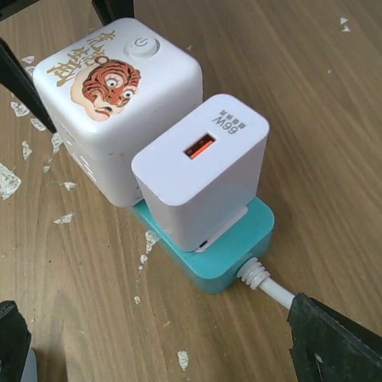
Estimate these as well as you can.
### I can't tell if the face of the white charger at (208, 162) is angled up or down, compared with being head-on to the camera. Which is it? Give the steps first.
Normal (right, down, forward): (-0.07, -0.46, -0.88)
Result: Up

